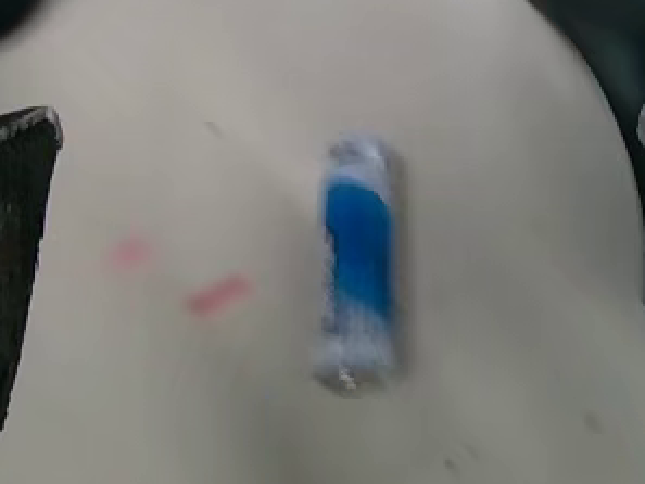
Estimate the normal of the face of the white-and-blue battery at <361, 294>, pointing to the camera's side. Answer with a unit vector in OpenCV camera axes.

[0.06, -0.51, -0.86]

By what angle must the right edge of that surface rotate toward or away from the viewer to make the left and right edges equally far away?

turn it toward the viewer by 6°

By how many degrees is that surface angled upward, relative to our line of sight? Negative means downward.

28

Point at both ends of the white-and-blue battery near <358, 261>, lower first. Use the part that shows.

<357, 392> and <360, 137>

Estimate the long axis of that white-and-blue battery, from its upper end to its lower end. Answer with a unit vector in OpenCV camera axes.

[-0.04, 0.85, -0.52]

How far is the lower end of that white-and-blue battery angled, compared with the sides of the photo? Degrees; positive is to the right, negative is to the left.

-1

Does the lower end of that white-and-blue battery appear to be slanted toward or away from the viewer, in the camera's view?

toward the viewer

